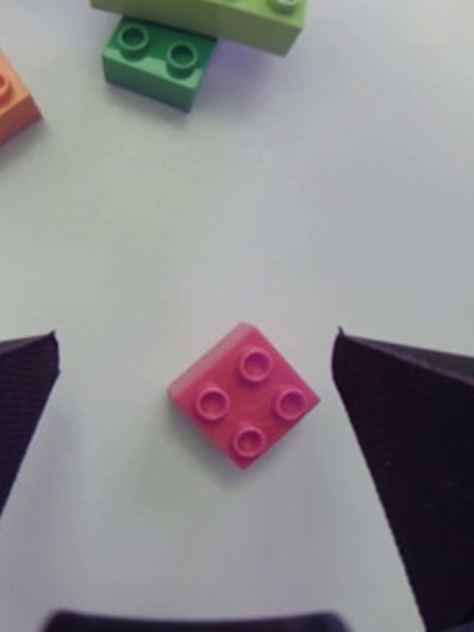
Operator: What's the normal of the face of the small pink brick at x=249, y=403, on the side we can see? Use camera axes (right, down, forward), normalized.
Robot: [0.16, 0.04, -0.99]
